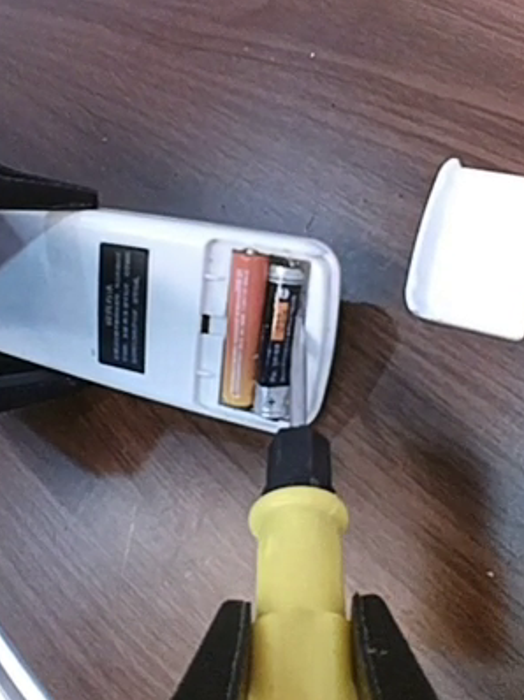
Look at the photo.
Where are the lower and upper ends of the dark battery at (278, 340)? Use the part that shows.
(269, 419) and (287, 262)
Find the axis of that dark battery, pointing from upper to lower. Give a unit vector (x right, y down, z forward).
[-0.10, 0.94, 0.32]
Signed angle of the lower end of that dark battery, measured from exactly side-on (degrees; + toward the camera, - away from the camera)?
-18
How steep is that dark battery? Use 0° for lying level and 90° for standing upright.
27 deg
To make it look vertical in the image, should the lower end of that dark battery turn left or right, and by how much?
turn it right by 7 deg
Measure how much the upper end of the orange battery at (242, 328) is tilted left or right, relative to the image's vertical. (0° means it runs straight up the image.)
right by 5 deg
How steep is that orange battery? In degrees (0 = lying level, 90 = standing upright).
27 deg
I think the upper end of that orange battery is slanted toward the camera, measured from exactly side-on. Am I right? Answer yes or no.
yes
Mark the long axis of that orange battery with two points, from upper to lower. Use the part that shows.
(250, 250) and (236, 407)
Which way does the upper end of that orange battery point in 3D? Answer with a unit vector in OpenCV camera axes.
[0.09, -0.95, -0.31]
